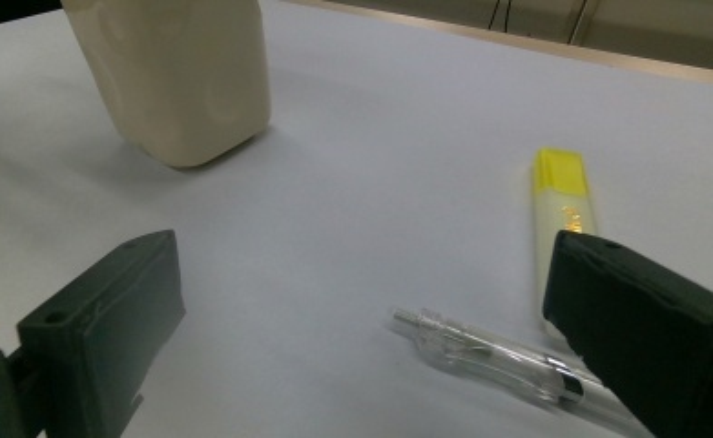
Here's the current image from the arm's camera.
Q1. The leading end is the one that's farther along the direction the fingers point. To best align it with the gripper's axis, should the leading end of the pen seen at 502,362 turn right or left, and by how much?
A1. turn it 61° right

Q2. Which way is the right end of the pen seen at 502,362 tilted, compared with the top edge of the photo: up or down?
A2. down

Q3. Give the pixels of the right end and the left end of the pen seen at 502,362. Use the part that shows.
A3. 652,425 and 391,315

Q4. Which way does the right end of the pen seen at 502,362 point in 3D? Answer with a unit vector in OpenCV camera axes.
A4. x=0.90, y=0.29, z=-0.34

